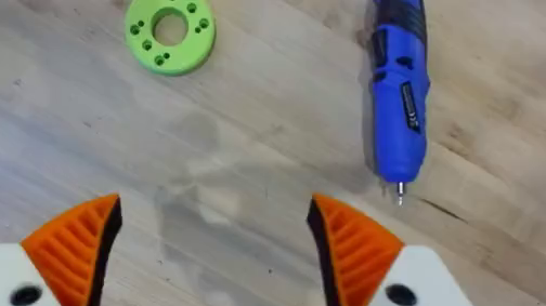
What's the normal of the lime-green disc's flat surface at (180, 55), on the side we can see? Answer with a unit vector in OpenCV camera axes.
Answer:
x=0.16, y=0.00, z=-0.99
